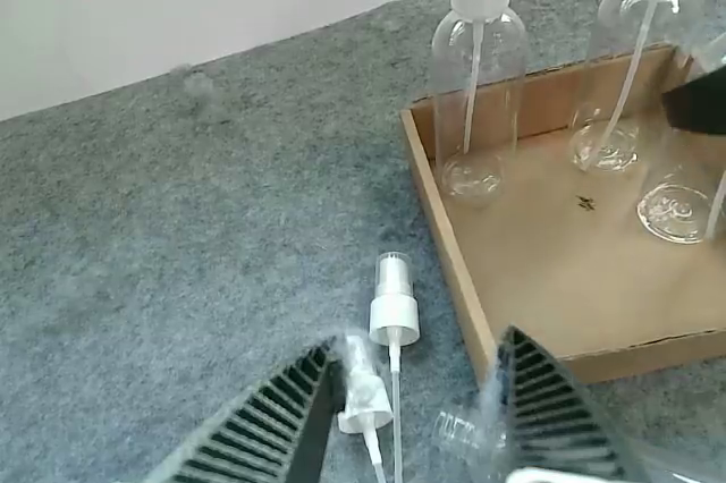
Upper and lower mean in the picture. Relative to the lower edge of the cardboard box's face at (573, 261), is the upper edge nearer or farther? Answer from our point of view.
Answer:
farther
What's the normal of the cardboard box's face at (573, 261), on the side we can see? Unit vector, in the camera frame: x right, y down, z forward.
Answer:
(-0.14, -0.59, -0.80)
